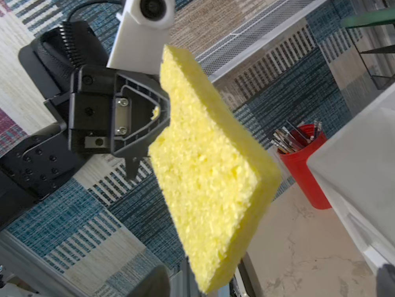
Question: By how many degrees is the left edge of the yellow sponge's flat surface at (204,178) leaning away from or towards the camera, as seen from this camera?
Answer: 61° away

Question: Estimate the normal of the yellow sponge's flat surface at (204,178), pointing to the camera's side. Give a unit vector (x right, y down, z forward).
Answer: [-0.89, 0.00, -0.46]

